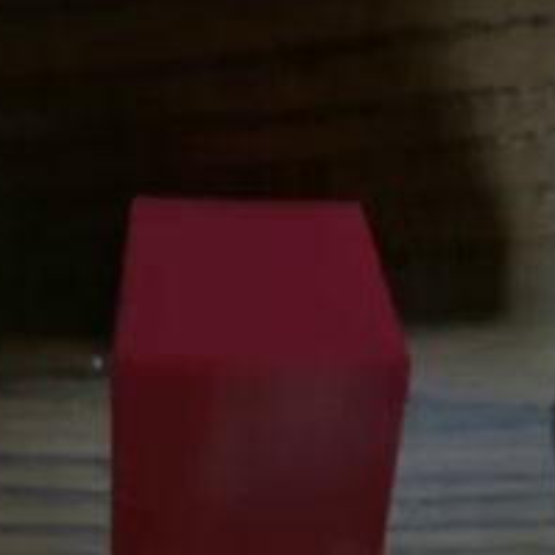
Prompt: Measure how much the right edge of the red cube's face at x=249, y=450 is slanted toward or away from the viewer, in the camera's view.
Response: 3° away.

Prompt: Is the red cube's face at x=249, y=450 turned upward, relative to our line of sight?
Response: No.

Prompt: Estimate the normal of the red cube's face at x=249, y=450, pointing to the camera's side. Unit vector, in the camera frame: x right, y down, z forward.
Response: (0.07, 0.47, -0.88)

